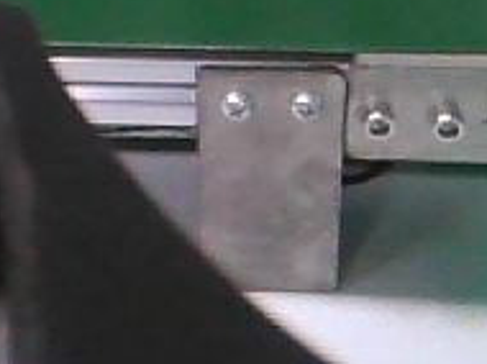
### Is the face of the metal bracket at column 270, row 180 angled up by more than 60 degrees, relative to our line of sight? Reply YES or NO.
NO

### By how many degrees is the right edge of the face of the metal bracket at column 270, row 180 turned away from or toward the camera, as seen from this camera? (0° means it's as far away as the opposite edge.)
3 degrees away

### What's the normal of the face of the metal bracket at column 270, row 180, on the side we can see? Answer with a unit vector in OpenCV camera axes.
(0.02, 0.68, -0.74)

